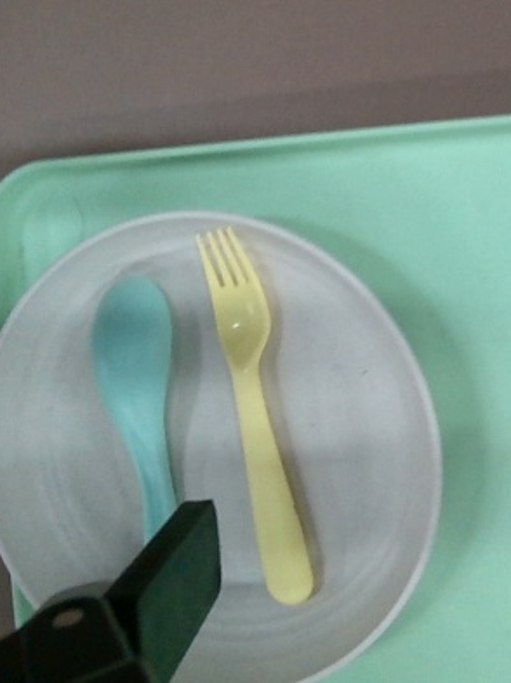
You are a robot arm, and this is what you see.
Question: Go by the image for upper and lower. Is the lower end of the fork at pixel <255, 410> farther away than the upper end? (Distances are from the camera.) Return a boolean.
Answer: True

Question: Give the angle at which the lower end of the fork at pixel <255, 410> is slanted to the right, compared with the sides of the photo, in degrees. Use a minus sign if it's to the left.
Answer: 9

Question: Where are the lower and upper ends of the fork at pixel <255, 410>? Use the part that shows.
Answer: <288, 606> and <226, 227>

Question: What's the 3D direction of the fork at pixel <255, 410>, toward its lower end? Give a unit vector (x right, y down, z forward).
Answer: x=0.17, y=0.98, z=0.11

